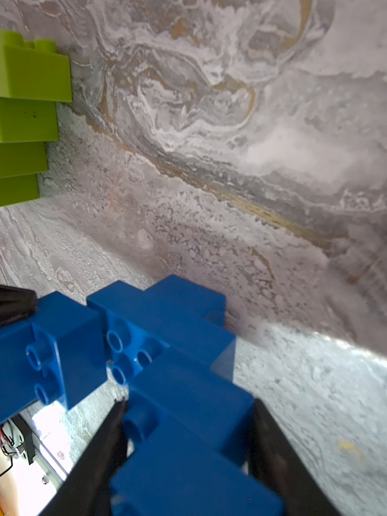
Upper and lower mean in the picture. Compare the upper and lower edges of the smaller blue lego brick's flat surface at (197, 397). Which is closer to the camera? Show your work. Normal (right, down, forward): (0.05, -0.86, -0.51)
Result: The lower edge
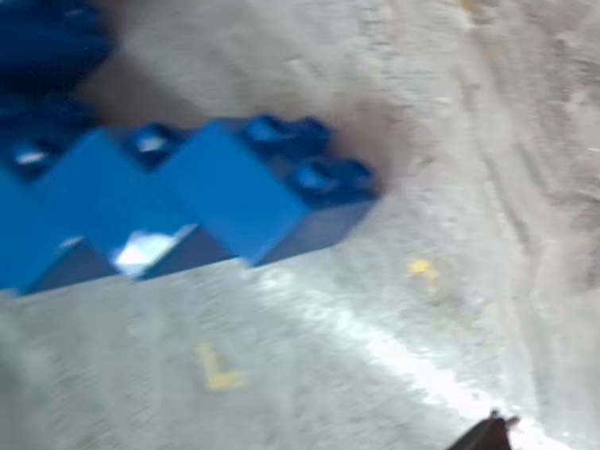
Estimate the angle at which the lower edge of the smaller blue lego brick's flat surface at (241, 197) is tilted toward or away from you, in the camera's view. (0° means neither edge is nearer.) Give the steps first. Normal (right, down, forward): (-0.54, 0.08, -0.84)
Result: Away from me by 3°
